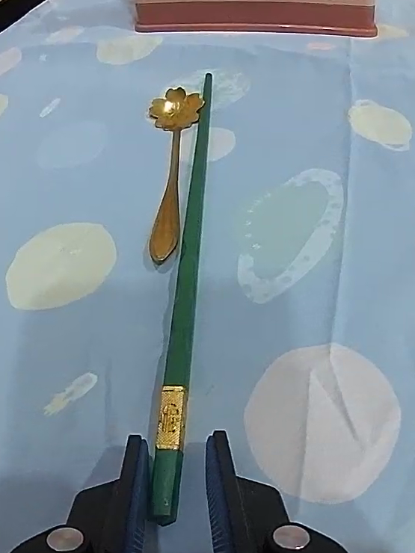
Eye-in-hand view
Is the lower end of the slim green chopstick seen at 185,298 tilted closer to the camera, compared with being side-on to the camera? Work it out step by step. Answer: Ends: lower 160,524; upper 209,74
Axis, upper to lower (right, down, forward): x=-0.06, y=0.76, z=-0.64
Result: yes
